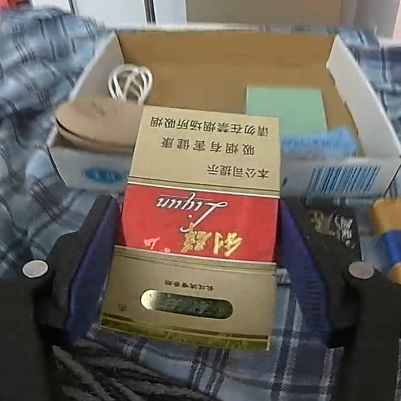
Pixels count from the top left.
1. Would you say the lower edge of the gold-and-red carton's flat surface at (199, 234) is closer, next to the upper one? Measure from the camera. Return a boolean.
true
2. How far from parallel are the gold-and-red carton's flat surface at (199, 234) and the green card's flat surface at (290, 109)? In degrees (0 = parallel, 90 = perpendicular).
13 degrees
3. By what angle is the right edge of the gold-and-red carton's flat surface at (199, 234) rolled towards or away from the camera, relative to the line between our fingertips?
4 degrees towards the camera
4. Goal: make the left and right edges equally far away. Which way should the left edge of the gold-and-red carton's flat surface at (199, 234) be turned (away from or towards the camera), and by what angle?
turn it 2 degrees towards the camera
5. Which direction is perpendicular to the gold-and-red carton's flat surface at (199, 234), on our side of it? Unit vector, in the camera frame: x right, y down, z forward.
(-0.04, -0.33, -0.94)
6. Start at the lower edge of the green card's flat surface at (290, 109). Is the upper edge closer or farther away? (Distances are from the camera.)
farther away
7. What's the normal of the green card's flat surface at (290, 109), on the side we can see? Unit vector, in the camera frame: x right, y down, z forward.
(-0.04, -0.54, -0.84)
